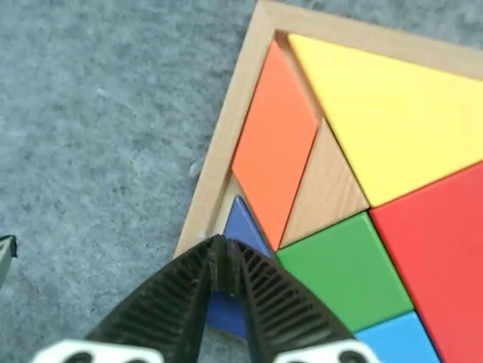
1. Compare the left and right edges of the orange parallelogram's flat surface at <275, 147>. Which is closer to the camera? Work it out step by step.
Normal (right, down, forward): [-0.25, -0.02, -0.97]
Result: the right edge
